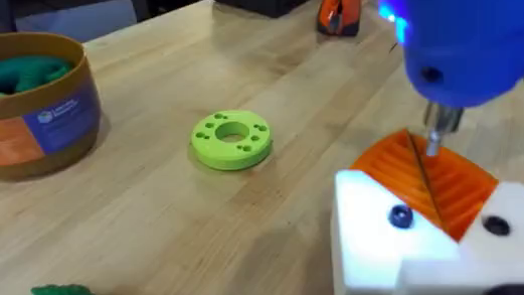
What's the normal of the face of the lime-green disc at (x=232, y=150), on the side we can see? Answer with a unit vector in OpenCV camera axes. x=-0.03, y=-0.75, z=-0.67
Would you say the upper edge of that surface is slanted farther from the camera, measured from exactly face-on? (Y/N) Y
